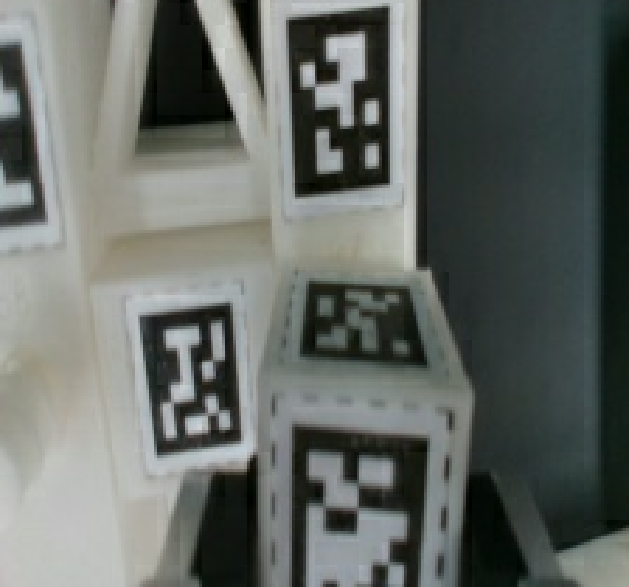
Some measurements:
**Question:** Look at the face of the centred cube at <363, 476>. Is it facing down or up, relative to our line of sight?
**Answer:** down

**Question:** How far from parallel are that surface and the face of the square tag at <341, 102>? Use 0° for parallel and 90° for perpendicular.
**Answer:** 5°

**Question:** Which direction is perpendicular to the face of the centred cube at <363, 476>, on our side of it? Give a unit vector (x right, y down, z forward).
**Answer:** x=-0.01, y=0.27, z=-0.96

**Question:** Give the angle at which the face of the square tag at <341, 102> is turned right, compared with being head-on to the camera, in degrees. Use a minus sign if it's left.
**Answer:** 5

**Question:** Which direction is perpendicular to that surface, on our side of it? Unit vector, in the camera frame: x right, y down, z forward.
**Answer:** x=0.02, y=0.35, z=-0.94

